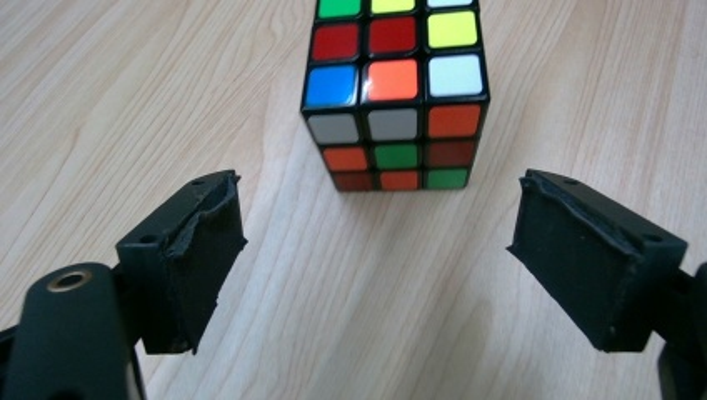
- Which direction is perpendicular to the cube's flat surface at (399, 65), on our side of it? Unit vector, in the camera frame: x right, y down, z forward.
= (-0.14, -0.36, -0.92)
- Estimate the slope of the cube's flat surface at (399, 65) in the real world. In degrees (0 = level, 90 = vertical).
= 4 degrees
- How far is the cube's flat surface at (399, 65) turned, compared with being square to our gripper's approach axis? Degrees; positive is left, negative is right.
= 11
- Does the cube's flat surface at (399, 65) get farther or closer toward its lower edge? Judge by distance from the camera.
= Closer
